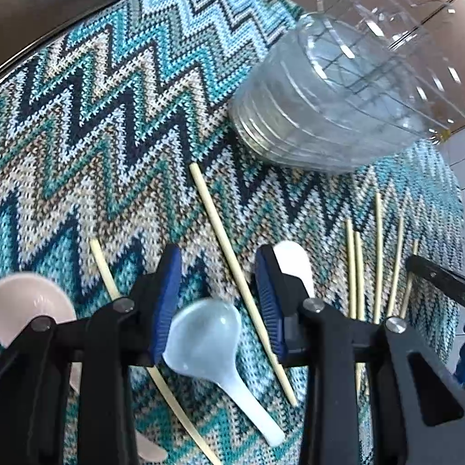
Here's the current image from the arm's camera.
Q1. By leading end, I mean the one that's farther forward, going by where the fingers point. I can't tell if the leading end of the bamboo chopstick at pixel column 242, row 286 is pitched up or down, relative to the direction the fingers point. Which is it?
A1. up

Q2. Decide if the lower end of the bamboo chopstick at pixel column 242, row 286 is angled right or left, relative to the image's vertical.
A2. right

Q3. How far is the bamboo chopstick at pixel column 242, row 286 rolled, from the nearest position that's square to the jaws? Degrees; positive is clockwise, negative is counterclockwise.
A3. -24

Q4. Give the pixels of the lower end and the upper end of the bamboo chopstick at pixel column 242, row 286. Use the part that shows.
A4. column 294, row 406 and column 192, row 163

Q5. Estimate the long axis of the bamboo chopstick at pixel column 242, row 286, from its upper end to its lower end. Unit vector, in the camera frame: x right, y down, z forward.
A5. [0.38, 0.93, 0.04]

